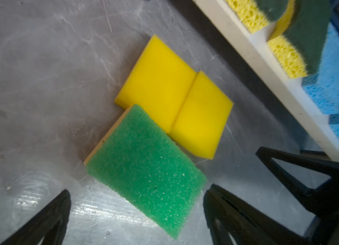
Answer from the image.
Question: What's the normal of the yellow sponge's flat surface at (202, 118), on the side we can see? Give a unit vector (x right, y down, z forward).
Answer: (0.53, -0.04, -0.84)

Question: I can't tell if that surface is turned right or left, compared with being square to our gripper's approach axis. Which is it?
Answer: right

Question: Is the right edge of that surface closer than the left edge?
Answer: no

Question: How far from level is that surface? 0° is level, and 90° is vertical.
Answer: 2 deg

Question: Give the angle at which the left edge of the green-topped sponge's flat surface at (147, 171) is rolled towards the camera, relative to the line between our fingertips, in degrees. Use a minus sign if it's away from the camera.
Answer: 20

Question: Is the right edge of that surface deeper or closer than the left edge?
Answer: deeper

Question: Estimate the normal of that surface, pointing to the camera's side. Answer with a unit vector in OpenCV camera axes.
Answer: (0.55, -0.03, -0.83)

